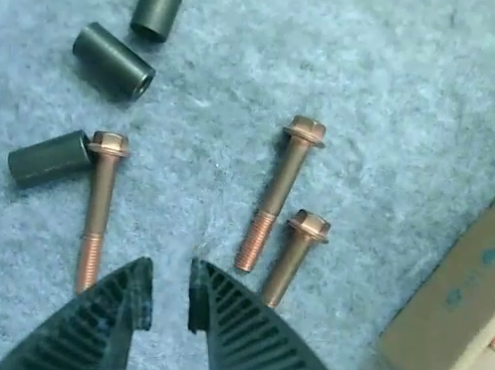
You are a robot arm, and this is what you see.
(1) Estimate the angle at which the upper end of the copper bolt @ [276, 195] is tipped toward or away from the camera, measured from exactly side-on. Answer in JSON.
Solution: {"direction": "toward", "degrees": 4}
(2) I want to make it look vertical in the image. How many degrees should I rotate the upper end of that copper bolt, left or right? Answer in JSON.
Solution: {"turn": "left", "degrees": 26}
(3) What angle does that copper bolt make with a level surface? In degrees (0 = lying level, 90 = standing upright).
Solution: 6°
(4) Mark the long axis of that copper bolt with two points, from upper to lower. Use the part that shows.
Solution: [313, 119] and [240, 269]
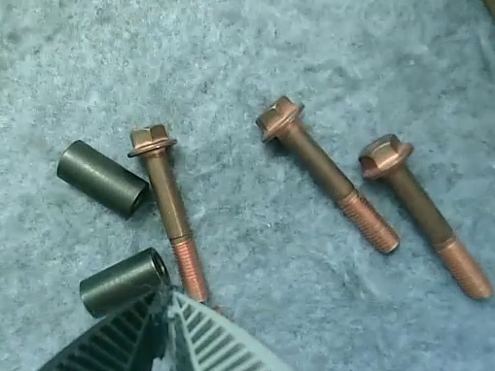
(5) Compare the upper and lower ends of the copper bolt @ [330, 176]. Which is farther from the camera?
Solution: the lower end
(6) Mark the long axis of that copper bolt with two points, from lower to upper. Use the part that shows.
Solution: [393, 250] and [269, 106]
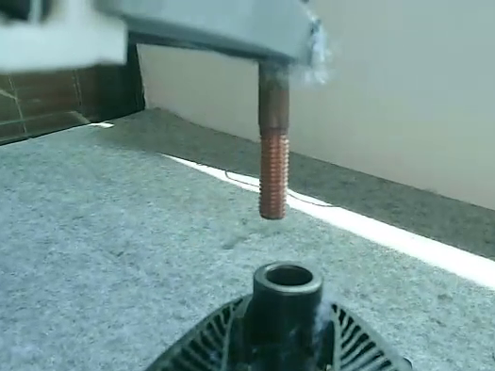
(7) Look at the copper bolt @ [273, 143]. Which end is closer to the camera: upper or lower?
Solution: the upper end
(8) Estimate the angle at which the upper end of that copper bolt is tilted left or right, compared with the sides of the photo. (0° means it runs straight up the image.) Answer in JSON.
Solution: {"direction": "none", "degrees": 0}
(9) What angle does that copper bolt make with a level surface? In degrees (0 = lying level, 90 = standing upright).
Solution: 82°
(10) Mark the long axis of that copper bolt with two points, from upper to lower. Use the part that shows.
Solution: [273, 62] and [274, 218]
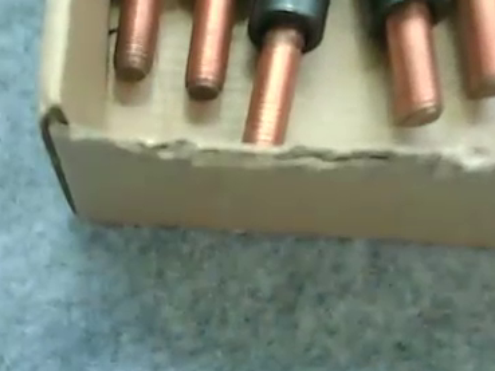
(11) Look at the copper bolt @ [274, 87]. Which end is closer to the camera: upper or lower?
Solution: the lower end
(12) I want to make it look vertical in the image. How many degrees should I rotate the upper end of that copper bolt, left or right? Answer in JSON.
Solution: {"turn": "left", "degrees": 12}
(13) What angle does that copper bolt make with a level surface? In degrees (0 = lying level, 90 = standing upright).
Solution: 10°
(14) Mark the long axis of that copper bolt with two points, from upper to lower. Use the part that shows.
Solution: [287, 26] and [261, 144]
